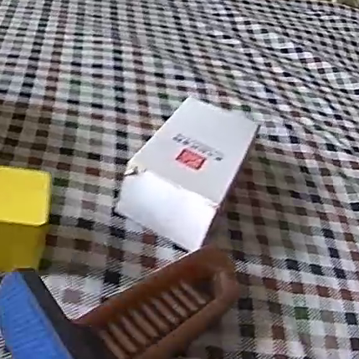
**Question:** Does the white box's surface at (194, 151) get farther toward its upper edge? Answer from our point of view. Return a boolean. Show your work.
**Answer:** Normal (right, down, forward): (0.25, -0.78, -0.57)
Result: True

